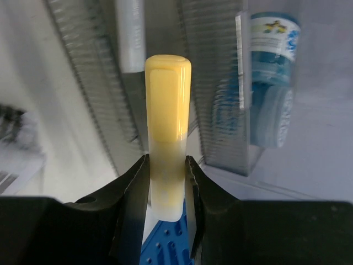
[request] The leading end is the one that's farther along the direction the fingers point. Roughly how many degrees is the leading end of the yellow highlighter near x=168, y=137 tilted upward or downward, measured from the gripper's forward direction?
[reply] upward by 68 degrees
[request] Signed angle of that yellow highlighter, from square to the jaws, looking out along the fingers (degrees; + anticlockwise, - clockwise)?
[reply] 0
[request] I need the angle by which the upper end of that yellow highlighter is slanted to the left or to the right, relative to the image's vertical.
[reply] to the left by 1 degree
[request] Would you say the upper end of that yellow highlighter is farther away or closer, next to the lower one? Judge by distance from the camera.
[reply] closer
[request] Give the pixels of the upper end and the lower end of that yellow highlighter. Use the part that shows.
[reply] x=166, y=54 and x=169, y=221
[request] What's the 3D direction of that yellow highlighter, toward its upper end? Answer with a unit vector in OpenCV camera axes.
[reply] [0.01, -0.88, -0.47]
